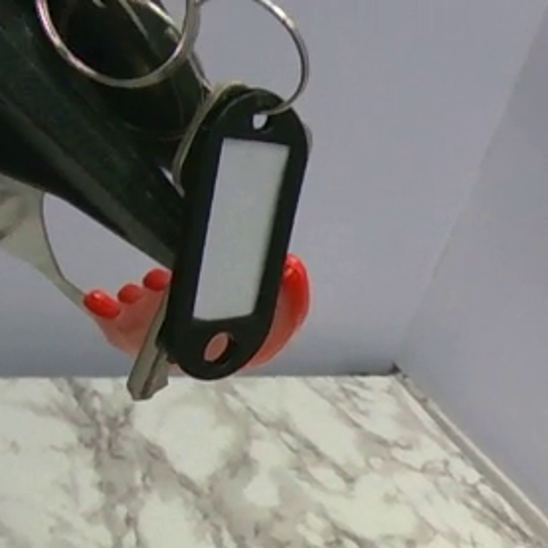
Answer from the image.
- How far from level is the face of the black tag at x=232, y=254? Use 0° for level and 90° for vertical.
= 77 degrees
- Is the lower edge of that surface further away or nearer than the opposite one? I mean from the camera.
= further away
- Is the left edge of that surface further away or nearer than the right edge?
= nearer
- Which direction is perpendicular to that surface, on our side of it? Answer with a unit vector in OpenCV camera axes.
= x=0.48, y=0.32, z=-0.82
